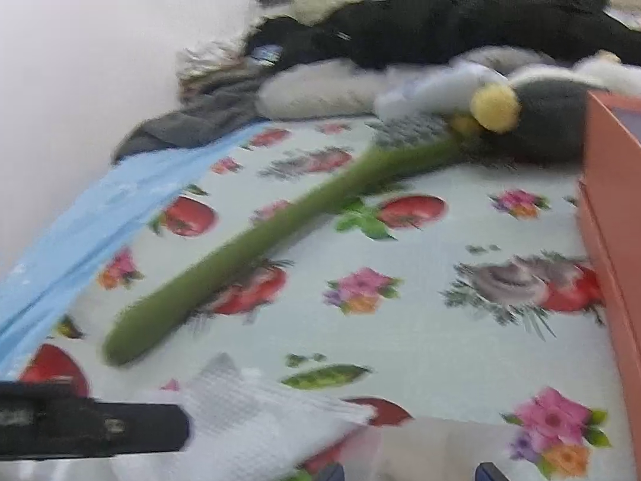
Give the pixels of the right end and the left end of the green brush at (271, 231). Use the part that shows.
(452, 124) and (107, 361)

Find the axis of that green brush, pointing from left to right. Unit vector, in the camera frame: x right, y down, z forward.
x=0.71, y=-0.51, z=0.49

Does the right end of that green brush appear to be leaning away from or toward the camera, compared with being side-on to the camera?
Away from the camera

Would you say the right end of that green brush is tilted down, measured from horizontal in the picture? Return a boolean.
False

